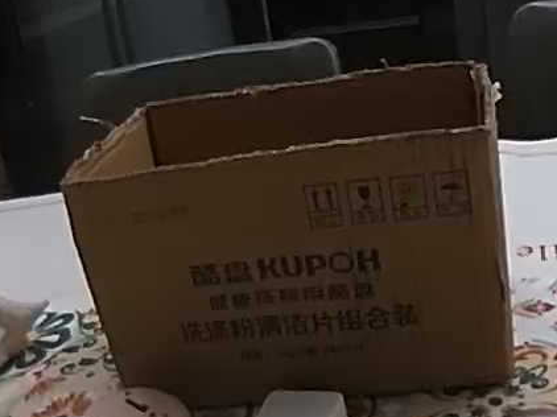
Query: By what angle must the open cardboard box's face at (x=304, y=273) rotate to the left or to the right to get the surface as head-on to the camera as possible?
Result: turn it right by 10°
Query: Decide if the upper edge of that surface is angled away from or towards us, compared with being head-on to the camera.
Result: towards
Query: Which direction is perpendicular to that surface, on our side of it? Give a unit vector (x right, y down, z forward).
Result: x=-0.19, y=0.40, z=-0.90
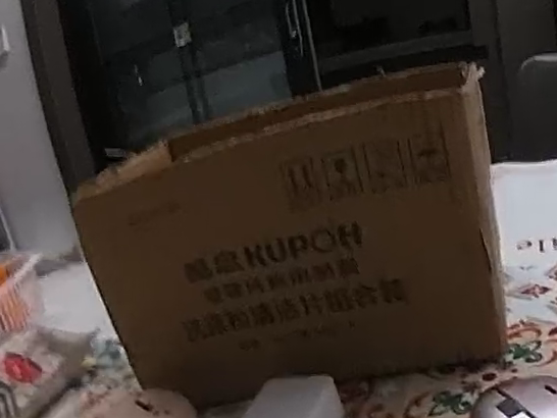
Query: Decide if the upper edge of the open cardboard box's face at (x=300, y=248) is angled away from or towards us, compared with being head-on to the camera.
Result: towards
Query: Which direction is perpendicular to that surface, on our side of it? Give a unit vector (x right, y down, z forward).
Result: x=-0.27, y=0.33, z=-0.90
